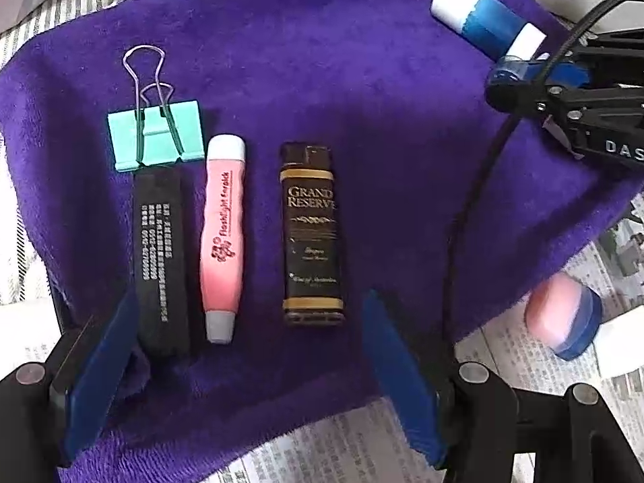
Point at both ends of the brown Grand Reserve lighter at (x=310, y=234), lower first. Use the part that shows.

(x=312, y=326) and (x=306, y=142)

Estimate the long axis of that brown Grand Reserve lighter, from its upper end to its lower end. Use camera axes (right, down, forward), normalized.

[0.05, 0.93, -0.38]

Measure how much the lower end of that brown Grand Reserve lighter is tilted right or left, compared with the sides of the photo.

right by 2°

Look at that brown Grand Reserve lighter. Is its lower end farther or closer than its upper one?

closer

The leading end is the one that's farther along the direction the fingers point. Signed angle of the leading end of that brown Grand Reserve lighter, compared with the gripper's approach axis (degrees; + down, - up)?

-44

